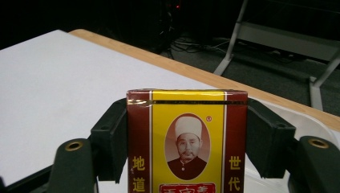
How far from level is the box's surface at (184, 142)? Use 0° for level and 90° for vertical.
48°.
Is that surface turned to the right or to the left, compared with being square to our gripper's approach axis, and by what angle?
1° to the right.
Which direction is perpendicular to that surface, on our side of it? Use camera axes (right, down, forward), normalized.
[0.02, 0.04, -1.00]
